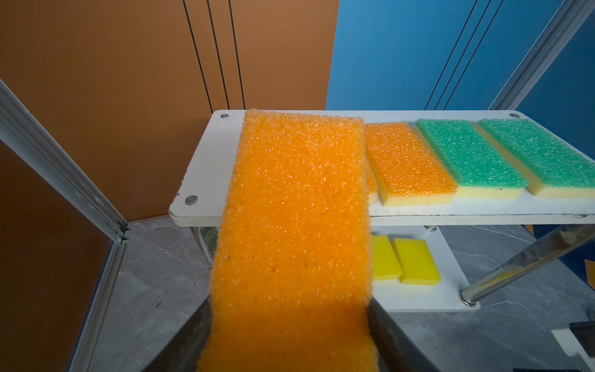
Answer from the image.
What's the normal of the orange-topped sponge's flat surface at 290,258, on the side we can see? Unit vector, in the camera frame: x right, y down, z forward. [0.03, -0.41, -0.91]
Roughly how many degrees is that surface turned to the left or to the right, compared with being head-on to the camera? 0°.
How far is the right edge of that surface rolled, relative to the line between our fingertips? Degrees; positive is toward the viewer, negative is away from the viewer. 0
